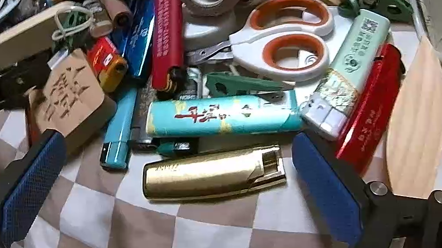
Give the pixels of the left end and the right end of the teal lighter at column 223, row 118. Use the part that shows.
column 145, row 117 and column 301, row 115
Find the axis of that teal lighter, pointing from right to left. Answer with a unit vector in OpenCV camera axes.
x=-0.98, y=-0.01, z=0.21
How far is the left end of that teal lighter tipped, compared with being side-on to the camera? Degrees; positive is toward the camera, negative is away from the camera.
-13
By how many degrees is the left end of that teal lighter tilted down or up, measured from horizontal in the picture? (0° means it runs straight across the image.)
0°
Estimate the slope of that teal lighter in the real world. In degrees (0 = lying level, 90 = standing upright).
3°
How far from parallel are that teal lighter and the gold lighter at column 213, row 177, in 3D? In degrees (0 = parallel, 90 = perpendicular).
13°
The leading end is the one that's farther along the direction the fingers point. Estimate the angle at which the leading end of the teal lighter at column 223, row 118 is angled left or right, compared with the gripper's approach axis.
Left by 71°
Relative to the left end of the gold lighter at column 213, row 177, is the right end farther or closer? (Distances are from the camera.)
Closer
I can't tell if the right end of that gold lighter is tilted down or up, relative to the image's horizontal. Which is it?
Up
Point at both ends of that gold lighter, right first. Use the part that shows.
column 283, row 163 and column 141, row 186
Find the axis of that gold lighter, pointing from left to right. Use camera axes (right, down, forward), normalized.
x=0.97, y=-0.21, z=-0.16
